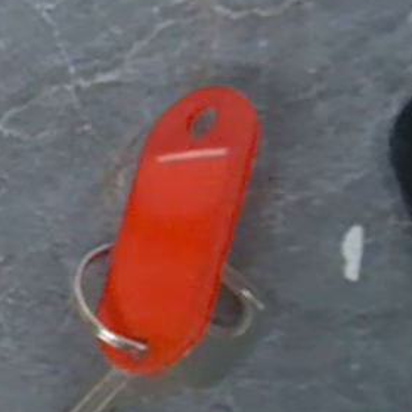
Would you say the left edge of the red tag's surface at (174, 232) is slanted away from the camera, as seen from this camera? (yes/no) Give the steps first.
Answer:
Normal (right, down, forward): (-0.51, -0.44, -0.74)
Result: yes
